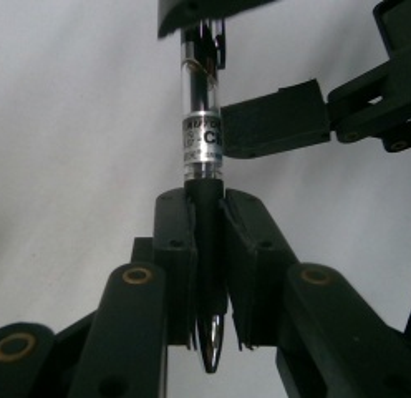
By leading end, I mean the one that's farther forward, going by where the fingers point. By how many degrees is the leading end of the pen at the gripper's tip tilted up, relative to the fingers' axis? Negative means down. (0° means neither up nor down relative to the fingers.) 69
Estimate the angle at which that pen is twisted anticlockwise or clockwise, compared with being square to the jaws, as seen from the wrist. 3° anticlockwise
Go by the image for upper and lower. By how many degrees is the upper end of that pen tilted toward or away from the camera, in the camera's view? 4° away from the camera
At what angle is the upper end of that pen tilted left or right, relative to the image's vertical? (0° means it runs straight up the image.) 3° left
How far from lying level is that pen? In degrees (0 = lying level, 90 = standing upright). 8°
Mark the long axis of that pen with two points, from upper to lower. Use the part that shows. (195, 22) and (214, 372)
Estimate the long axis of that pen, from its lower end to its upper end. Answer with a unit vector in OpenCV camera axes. [-0.05, -1.00, 0.05]
